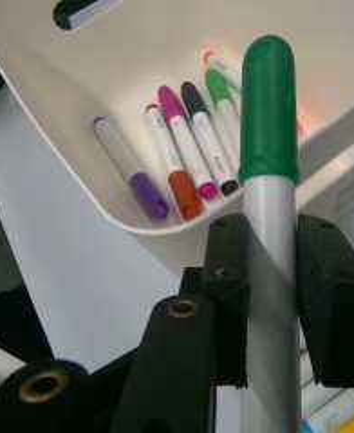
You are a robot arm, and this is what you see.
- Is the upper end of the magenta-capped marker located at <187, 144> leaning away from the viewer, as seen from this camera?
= Yes
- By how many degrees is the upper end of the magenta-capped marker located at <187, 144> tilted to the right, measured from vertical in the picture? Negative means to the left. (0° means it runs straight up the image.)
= -23
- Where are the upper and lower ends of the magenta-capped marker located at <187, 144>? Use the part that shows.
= <162, 86> and <211, 199>
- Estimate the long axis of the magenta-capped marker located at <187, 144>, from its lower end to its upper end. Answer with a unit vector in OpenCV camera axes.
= [-0.29, -0.80, 0.53]
